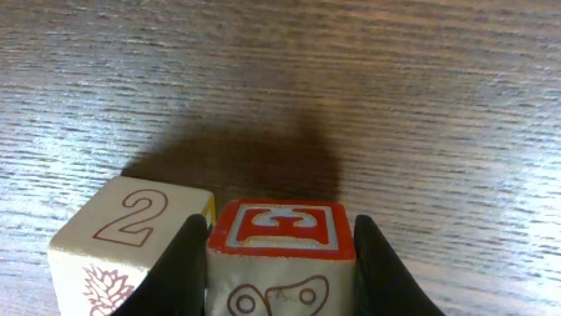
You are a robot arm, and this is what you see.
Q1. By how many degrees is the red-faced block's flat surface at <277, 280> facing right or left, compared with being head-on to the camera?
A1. 6 degrees left

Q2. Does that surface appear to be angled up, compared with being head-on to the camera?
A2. no

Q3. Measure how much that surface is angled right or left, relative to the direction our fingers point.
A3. 5 degrees left

